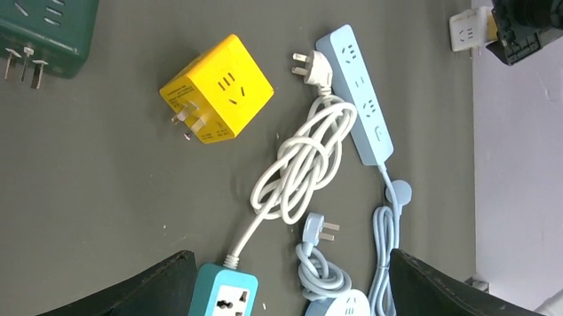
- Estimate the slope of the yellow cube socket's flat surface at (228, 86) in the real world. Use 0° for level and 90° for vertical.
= 2 deg
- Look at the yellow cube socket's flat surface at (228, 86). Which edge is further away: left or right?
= right
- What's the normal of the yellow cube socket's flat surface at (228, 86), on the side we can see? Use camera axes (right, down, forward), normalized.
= x=0.62, y=-0.04, z=-0.78
